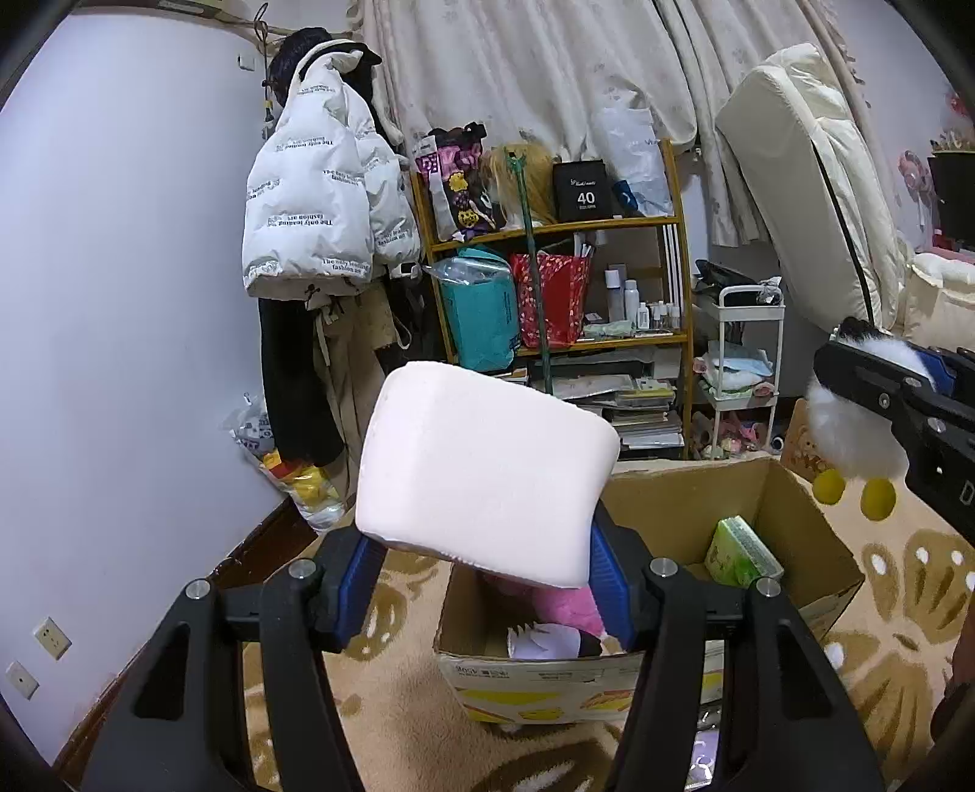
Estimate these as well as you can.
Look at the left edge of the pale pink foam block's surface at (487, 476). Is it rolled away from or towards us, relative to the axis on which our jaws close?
towards
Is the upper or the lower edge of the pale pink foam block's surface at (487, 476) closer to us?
lower
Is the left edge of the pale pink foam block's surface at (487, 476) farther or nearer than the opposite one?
nearer
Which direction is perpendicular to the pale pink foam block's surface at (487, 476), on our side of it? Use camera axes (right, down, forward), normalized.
x=0.20, y=-0.35, z=-0.92
